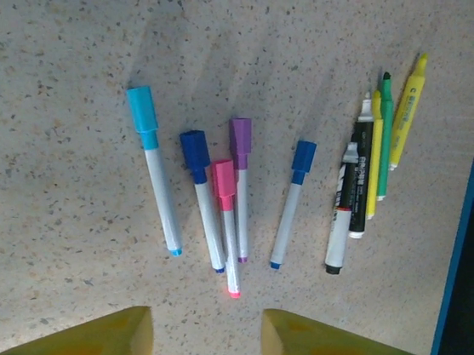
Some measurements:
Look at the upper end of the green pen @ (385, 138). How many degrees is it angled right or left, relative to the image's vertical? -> Right by 3°.
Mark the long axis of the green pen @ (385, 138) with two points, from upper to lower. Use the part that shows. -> (388, 72) and (382, 200)
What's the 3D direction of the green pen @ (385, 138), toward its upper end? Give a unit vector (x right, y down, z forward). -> x=-0.06, y=-0.98, z=-0.17
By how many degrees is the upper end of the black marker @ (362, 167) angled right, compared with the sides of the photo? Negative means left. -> 4
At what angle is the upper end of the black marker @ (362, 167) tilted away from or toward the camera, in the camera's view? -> Toward by 7°.
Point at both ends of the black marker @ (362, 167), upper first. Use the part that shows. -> (367, 93) and (357, 238)
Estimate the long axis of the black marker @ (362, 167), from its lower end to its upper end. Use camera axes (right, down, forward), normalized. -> x=-0.02, y=-0.99, z=-0.15
